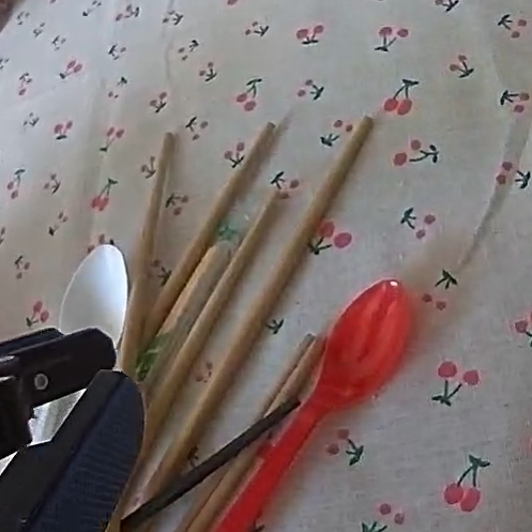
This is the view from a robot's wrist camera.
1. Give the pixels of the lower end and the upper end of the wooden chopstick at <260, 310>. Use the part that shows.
<152, 502> and <371, 118>
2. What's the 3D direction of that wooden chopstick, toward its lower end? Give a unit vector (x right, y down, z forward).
(-0.50, 0.86, -0.14)
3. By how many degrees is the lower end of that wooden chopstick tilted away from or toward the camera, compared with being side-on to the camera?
5 deg toward the camera
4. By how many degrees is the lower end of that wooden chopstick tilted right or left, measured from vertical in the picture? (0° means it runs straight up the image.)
30 deg left
